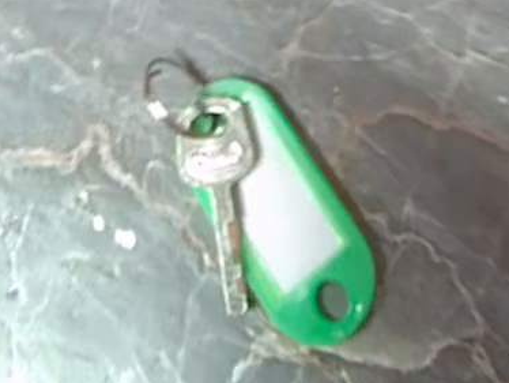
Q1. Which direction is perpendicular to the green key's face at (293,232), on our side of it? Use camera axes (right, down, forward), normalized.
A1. [-0.16, 0.02, -0.99]

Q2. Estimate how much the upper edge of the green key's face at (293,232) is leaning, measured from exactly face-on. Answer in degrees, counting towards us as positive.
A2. 3

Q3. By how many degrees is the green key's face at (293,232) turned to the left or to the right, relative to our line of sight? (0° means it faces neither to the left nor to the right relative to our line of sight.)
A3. Left by 7°.

